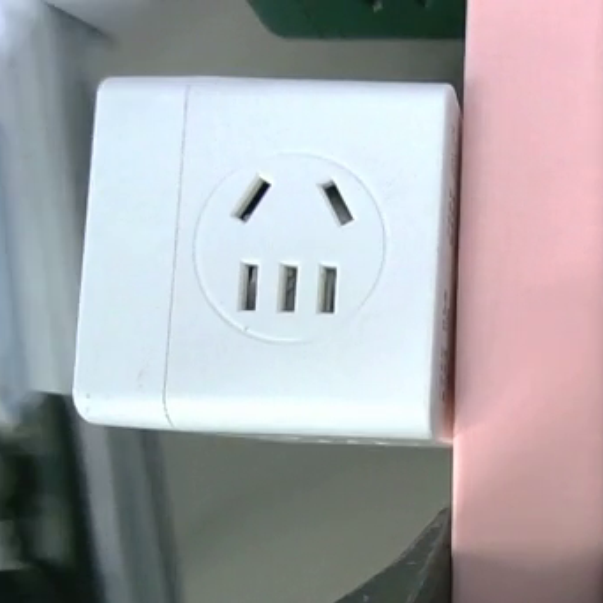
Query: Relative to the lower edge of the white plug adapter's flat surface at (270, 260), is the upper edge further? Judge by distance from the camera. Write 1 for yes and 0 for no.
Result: 1
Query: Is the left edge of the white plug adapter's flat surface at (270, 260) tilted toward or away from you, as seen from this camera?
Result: Away from me.
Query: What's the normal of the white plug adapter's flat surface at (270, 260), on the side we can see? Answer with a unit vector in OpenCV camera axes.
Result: [-0.38, -0.24, -0.89]
